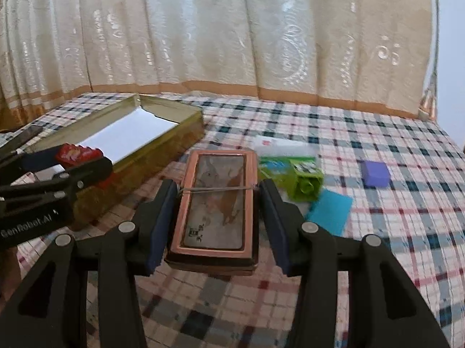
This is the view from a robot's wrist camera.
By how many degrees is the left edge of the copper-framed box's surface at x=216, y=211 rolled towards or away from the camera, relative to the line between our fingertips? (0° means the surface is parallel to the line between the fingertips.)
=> away from the camera by 4 degrees
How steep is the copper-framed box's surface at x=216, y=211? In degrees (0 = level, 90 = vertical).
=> 9 degrees
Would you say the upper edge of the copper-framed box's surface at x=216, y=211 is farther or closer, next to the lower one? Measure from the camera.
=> farther
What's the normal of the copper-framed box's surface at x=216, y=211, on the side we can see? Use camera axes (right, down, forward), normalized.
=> [-0.01, -0.66, -0.75]
